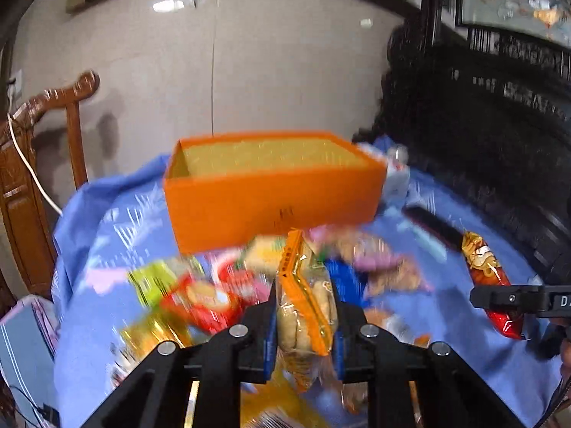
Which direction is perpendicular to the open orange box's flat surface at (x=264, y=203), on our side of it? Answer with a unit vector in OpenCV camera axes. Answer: (0.32, 0.54, -0.78)
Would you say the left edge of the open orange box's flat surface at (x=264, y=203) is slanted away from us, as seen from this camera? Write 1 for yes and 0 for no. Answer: 0
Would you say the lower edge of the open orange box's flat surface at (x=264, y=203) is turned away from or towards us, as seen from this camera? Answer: Away.
